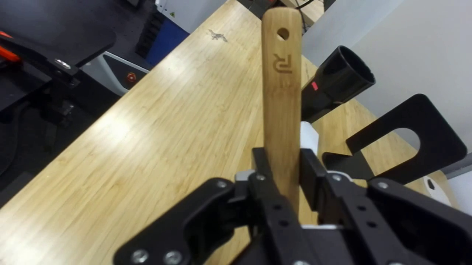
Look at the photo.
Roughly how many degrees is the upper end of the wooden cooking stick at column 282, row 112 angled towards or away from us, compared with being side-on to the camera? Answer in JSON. {"direction": "towards", "degrees": 5}
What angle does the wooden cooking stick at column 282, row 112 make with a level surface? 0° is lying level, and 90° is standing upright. 36 degrees
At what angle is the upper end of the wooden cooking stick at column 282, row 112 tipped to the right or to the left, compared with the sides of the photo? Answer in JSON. {"direction": "left", "degrees": 2}
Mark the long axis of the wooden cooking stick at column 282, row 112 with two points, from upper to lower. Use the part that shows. column 279, row 7 and column 286, row 212
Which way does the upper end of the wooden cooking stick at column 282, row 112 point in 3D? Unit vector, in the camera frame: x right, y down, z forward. (-0.06, -0.99, -0.14)
